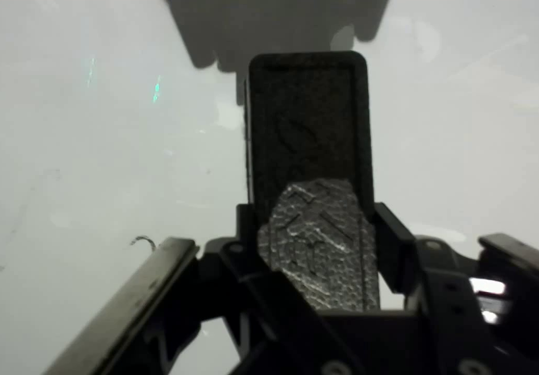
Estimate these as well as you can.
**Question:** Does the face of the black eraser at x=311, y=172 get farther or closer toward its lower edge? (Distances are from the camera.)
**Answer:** Closer

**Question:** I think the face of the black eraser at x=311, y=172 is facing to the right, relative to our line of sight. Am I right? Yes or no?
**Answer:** Yes

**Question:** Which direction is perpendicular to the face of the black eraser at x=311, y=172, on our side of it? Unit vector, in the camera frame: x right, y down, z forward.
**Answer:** (0.10, -0.15, -0.98)

